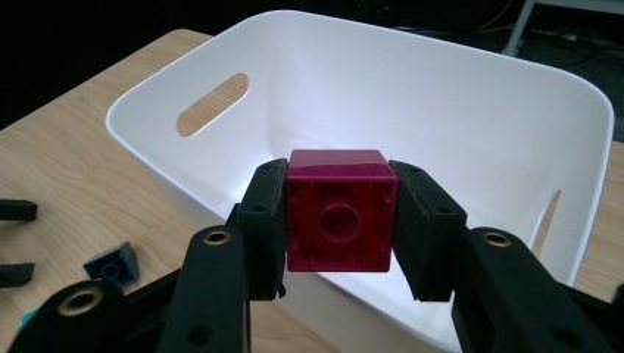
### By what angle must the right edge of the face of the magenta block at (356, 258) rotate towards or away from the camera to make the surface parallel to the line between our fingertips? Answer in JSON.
{"turn": "none", "degrees": 0}

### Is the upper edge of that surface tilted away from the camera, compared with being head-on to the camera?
No.

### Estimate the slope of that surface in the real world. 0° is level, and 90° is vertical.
54°.

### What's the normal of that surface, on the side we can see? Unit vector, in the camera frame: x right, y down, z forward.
(0.00, 0.24, -0.97)

